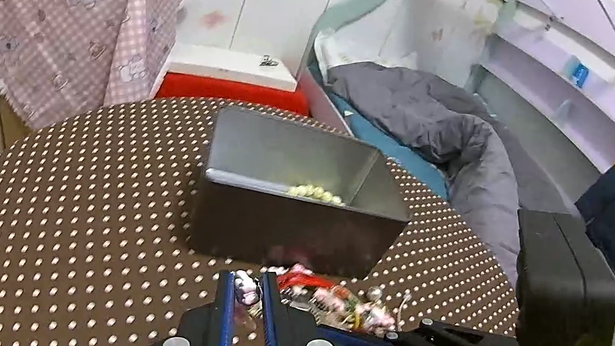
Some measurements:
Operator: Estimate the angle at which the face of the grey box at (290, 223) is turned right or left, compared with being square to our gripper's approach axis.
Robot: left by 1 degree
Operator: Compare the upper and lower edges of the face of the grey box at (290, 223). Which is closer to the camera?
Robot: upper
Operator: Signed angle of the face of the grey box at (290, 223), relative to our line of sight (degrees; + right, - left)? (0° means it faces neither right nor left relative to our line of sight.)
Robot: 7
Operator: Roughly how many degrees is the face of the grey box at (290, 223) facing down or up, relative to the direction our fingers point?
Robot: down by 26 degrees
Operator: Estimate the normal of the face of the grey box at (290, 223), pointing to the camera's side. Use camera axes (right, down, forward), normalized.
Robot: (0.13, 0.60, -0.79)
